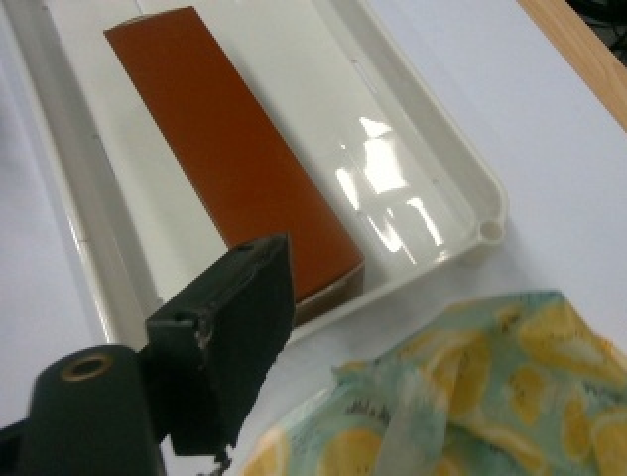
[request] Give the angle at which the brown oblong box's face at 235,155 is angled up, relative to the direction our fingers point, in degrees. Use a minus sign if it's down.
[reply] 42
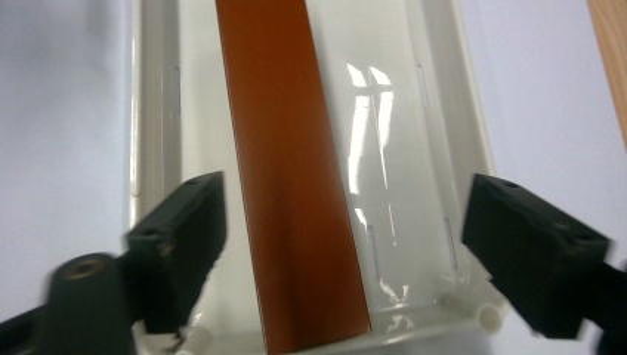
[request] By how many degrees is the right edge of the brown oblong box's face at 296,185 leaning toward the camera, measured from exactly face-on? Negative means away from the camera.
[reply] -3
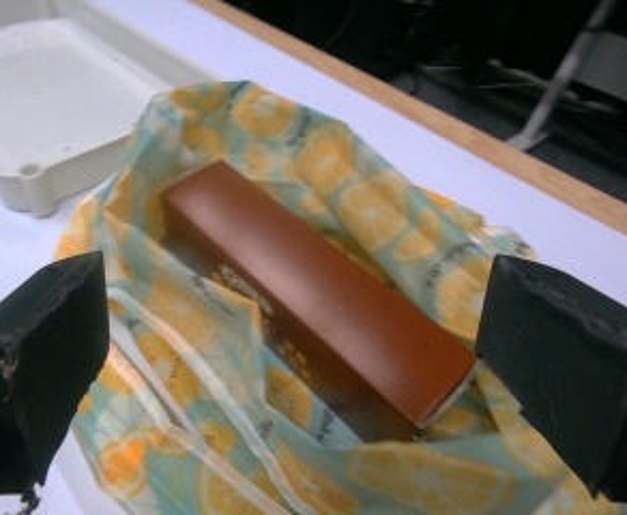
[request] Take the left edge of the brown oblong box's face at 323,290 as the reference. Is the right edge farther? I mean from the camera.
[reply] Yes
